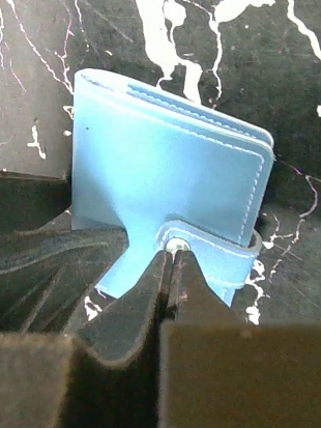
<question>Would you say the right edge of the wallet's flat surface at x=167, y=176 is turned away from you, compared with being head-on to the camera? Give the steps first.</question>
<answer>Normal (right, down, forward): (-0.44, 0.50, -0.75)
Result: no</answer>
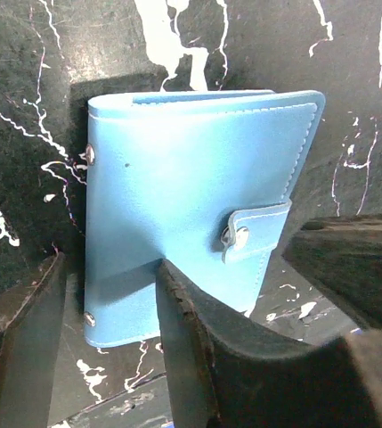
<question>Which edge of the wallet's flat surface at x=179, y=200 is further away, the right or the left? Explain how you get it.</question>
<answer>Normal (right, down, forward): (0.45, 0.55, -0.70)
Result: the right edge</answer>
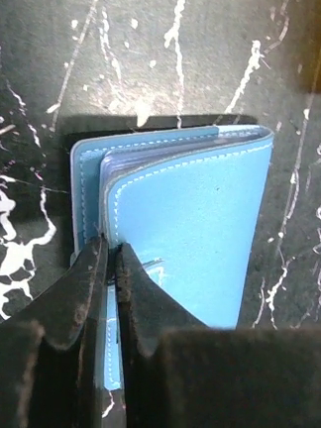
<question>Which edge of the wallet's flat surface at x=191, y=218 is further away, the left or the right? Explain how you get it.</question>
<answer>Normal (right, down, forward): (0.53, 0.38, -0.76)
Result: the right edge</answer>
